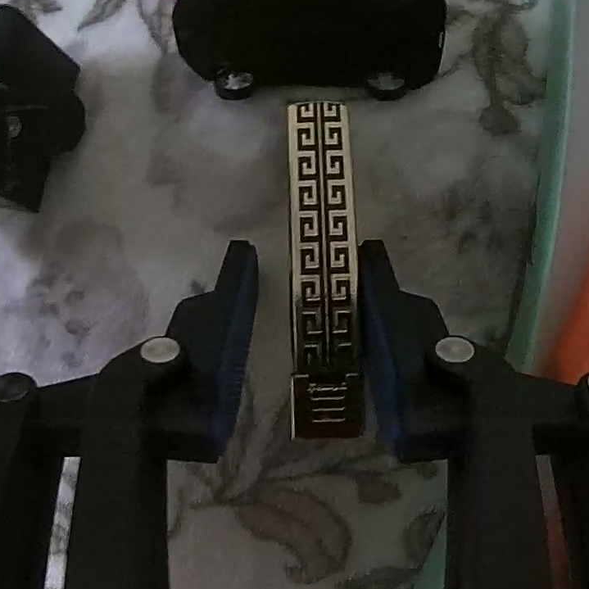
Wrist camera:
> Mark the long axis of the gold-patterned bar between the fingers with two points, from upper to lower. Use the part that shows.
(x=313, y=101) and (x=331, y=438)
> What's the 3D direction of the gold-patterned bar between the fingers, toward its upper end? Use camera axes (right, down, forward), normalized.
[-0.04, -1.00, 0.06]
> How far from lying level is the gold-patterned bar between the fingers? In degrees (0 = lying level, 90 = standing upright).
2°
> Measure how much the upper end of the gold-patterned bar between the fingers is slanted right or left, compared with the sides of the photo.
Left by 3°
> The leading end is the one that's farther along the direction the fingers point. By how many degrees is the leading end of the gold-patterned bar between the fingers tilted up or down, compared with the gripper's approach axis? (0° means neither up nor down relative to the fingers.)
Up by 52°
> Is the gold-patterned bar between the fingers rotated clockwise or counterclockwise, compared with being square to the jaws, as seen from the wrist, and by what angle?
Counterclockwise by 3°
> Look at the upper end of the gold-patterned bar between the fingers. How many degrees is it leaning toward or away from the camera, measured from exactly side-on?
Away by 7°
